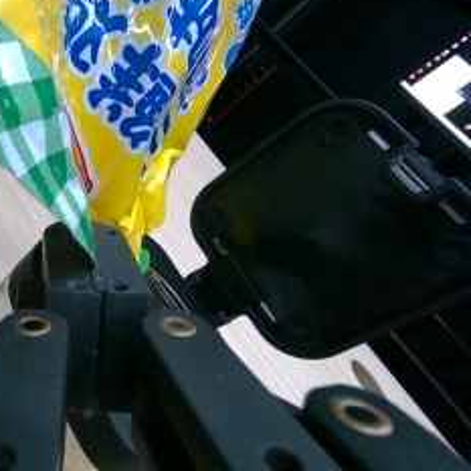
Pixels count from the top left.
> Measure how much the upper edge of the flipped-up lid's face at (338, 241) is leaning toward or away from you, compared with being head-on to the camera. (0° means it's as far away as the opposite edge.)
toward by 2 degrees
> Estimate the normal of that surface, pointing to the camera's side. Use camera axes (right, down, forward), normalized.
(-0.27, 0.02, -0.96)
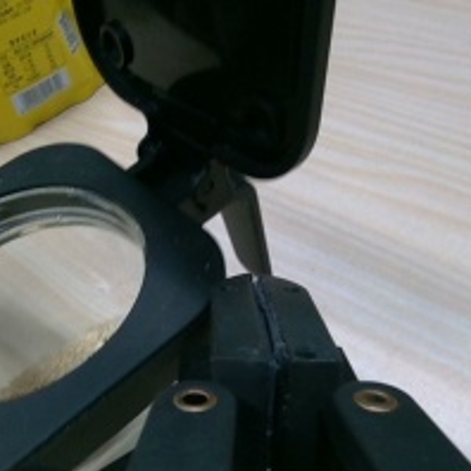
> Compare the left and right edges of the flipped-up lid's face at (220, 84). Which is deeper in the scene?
left
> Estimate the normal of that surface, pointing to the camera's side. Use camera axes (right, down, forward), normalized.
(-0.65, 0.53, -0.54)
